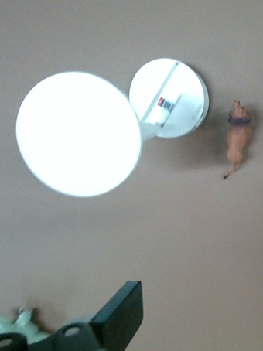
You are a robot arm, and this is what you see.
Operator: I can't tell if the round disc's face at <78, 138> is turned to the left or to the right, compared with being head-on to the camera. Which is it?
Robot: Left
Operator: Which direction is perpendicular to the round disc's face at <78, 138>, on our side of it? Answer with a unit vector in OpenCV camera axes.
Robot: (-0.32, 0.10, -0.94)
